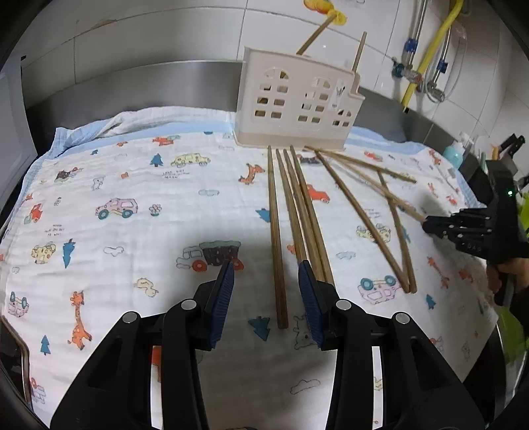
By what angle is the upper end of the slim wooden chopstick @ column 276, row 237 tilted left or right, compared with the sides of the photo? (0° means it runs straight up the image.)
4° left
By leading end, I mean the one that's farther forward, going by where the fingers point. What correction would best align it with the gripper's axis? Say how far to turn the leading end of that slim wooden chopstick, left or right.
Turn it 2° right
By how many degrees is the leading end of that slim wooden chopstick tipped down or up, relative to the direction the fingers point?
33° up
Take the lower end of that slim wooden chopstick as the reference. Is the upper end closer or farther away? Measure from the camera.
Farther away
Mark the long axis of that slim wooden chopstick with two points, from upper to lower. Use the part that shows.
column 268, row 146 and column 282, row 328
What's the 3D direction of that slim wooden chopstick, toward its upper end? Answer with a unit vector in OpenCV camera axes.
[-0.03, -0.75, 0.66]
